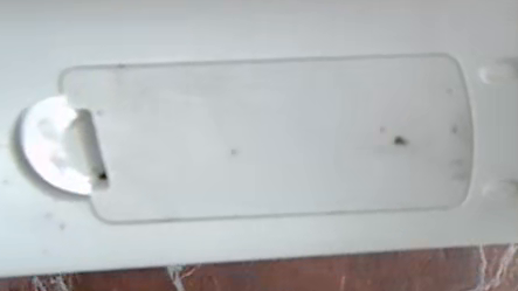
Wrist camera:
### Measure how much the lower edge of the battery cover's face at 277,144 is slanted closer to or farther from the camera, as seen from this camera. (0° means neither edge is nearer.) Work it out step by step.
Normal (right, down, forward): x=-0.25, y=0.33, z=-0.91
Result: Farther by 20 degrees.

